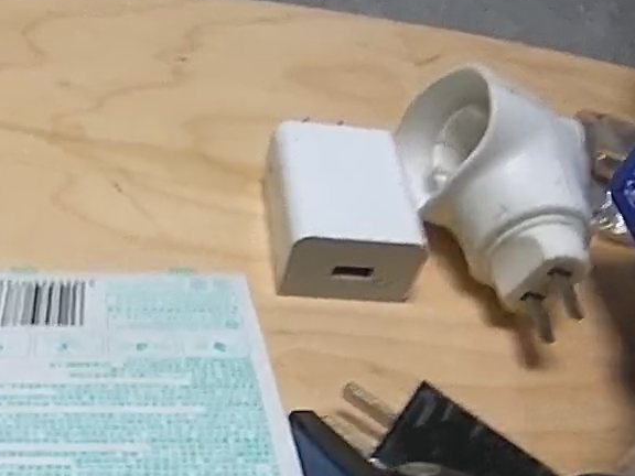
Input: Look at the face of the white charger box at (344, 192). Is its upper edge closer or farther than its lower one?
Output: farther
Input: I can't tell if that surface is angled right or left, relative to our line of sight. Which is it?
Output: right
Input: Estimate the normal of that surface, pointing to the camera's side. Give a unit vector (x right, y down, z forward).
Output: (0.18, -0.67, -0.72)
